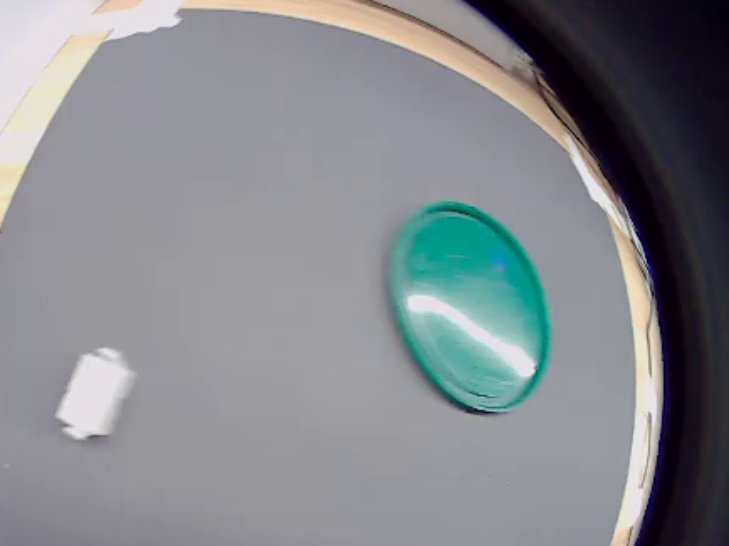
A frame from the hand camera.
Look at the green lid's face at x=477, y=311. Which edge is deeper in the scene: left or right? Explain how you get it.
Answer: Normal (right, down, forward): x=0.22, y=-0.36, z=-0.91
Result: The right edge.
